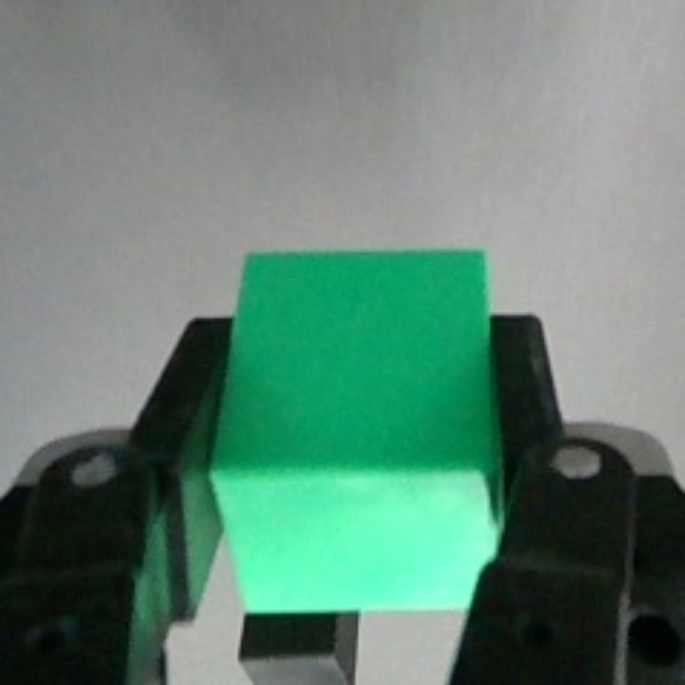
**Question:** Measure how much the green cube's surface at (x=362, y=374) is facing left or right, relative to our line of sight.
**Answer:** Left by 6°.

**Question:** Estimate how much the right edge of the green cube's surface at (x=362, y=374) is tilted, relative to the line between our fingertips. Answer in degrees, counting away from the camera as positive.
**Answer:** -1

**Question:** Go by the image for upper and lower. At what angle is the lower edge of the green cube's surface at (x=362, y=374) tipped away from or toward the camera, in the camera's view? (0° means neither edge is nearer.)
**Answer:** Toward by 36°.

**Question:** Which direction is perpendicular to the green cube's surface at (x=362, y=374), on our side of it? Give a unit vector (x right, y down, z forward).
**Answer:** x=-0.10, y=-0.60, z=-0.79

